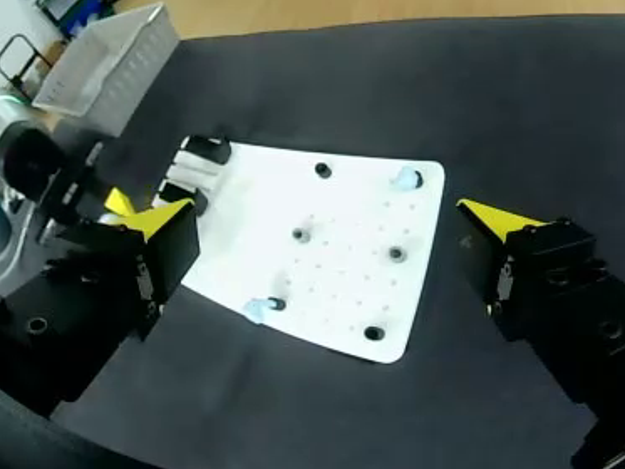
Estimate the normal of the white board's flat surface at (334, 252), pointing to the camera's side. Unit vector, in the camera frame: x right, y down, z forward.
x=-0.41, y=-0.29, z=-0.86

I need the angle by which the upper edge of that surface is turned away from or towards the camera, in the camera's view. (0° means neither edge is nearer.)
15 degrees away from the camera.

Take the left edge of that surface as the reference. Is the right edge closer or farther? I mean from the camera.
Closer.

